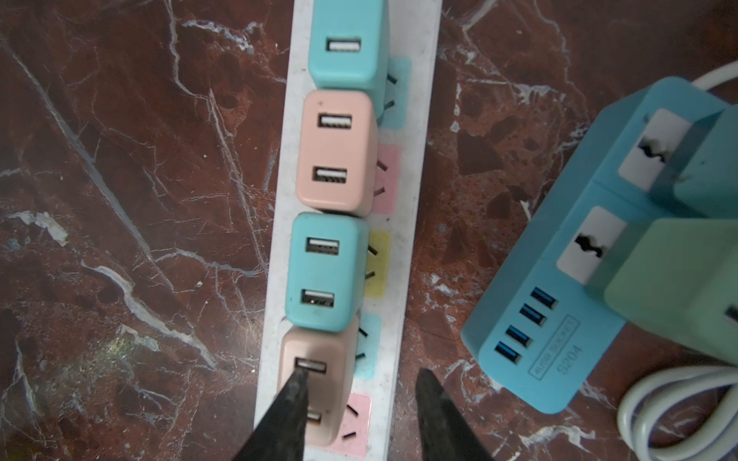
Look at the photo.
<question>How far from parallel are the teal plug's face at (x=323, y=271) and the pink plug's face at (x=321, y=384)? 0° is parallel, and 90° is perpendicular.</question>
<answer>1°</answer>
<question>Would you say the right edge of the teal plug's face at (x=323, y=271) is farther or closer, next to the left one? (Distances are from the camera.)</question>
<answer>Closer</answer>
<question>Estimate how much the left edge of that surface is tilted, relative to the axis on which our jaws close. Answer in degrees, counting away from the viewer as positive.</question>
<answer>7</answer>
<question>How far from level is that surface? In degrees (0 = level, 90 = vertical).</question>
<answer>1°</answer>
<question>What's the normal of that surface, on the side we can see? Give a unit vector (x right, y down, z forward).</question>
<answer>x=-0.08, y=0.01, z=-1.00</answer>
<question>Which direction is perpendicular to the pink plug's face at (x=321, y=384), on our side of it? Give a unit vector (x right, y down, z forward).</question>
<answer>x=-0.05, y=0.01, z=-1.00</answer>
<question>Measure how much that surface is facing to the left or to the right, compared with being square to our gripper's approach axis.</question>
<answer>6° to the left</answer>
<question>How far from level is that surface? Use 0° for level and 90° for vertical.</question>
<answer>2°</answer>
